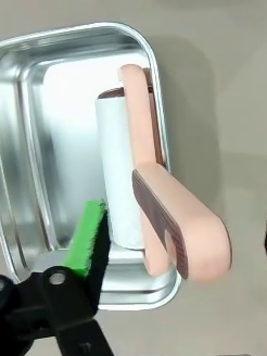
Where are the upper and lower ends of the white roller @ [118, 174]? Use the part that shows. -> [110, 98] and [127, 251]
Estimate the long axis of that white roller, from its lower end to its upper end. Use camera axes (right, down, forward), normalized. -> x=-0.10, y=-0.96, z=-0.24
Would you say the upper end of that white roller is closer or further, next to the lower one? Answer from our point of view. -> Closer
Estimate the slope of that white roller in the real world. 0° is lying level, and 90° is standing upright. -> 0°
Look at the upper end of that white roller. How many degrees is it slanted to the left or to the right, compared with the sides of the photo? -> Left by 7°
